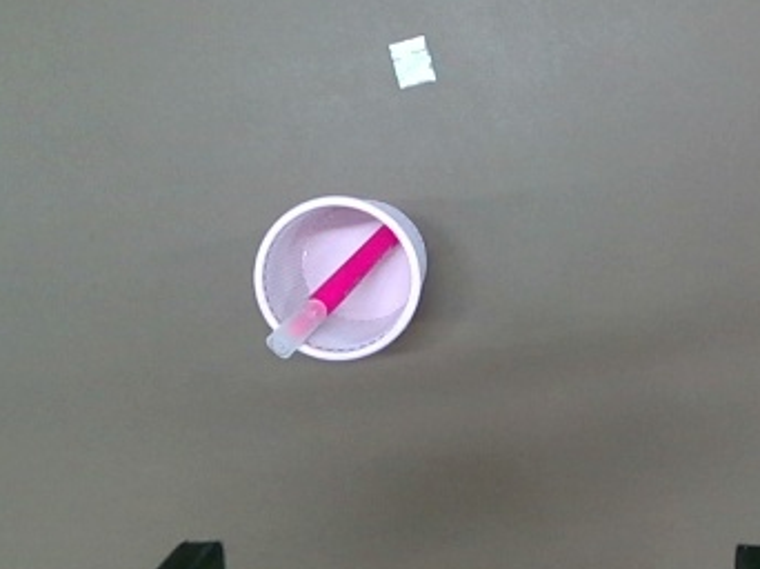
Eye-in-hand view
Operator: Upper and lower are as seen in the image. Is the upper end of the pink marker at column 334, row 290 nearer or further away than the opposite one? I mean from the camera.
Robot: Further away.
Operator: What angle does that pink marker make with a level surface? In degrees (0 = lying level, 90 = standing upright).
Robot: 41°.
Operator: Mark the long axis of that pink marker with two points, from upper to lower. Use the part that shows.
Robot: column 392, row 230 and column 274, row 352
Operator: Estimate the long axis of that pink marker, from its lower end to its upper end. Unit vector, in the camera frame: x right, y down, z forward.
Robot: (0.58, -0.64, 0.50)
